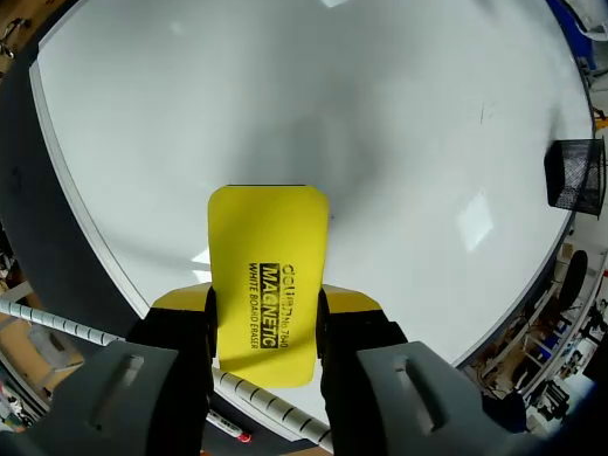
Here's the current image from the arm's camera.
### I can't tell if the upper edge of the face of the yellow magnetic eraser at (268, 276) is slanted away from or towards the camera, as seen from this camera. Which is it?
Towards.

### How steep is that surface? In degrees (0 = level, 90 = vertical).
4 degrees.

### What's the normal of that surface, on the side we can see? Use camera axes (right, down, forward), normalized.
x=0.17, y=0.20, z=-0.97

